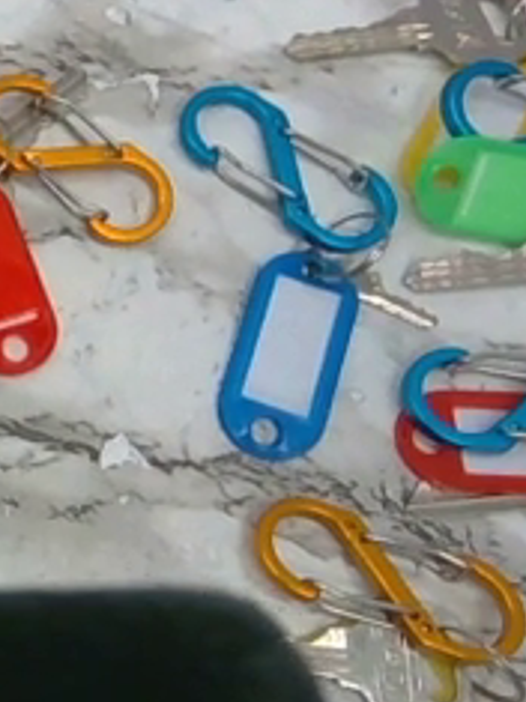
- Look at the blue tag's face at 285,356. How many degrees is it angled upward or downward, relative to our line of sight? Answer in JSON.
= {"direction": "up", "degrees": 12}
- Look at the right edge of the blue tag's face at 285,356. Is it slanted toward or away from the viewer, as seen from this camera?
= away
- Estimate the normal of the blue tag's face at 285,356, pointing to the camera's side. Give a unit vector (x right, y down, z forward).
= (0.32, -0.20, -0.93)
